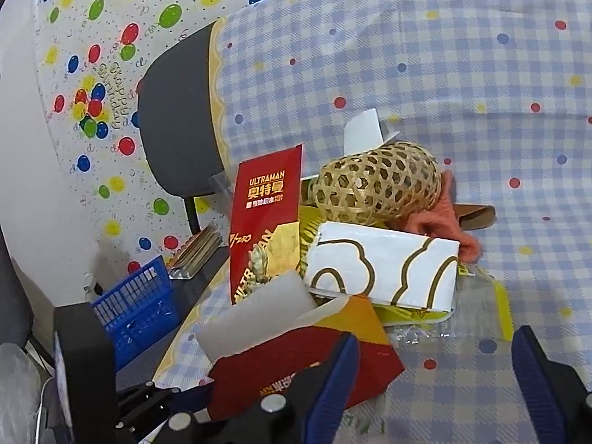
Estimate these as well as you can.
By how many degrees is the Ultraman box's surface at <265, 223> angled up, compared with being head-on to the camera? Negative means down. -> 18
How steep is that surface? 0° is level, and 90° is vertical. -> 42°
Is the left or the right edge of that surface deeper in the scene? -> the left edge
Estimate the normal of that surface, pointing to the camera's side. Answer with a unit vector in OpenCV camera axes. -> [-0.54, -0.25, -0.81]
